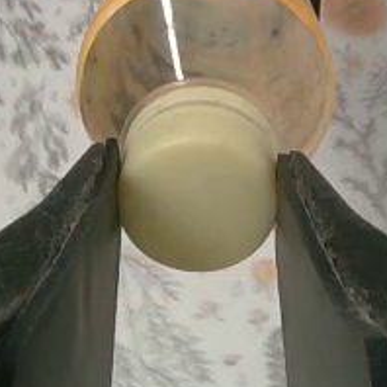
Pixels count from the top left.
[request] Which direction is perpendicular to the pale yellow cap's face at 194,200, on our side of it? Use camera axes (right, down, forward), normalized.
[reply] (0.01, 0.49, -0.87)
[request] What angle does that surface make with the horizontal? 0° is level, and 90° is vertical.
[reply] 48°
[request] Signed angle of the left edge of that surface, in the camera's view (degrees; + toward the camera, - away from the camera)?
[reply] 1
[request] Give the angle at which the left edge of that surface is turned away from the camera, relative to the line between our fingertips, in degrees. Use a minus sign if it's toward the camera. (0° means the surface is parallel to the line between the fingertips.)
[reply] -2
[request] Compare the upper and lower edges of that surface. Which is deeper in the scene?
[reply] the lower edge
